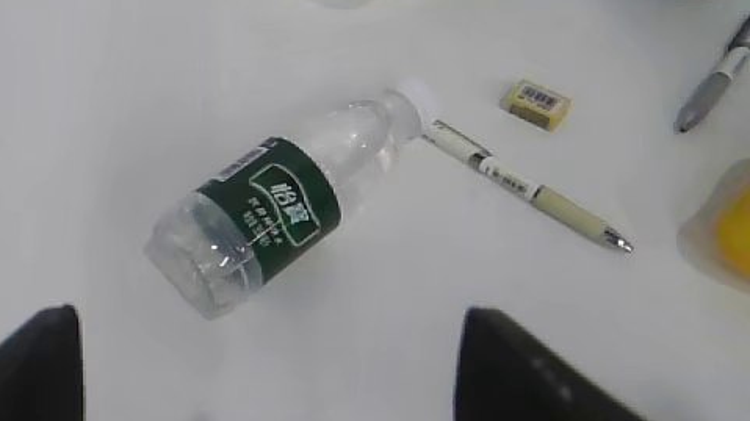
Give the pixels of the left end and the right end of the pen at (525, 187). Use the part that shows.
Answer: (429, 128) and (631, 251)
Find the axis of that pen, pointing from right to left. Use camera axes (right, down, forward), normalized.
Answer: (-0.77, -0.55, 0.33)
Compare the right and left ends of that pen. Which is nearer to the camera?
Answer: Right.
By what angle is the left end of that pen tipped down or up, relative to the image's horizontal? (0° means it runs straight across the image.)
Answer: 31° up.
